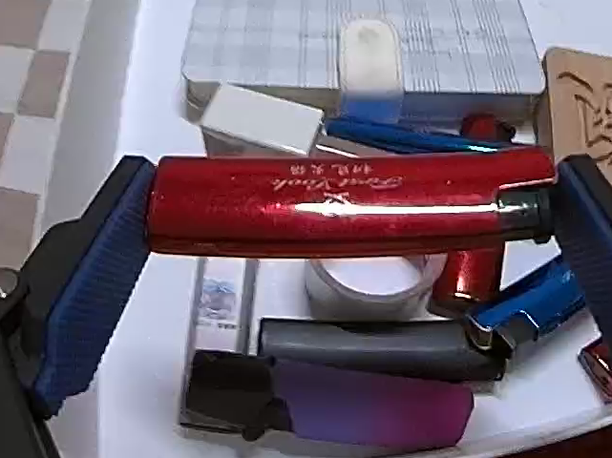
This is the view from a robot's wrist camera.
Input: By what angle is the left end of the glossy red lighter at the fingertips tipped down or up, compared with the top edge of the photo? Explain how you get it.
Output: Ends: left <147, 209>; right <556, 192>
Result: down by 2°
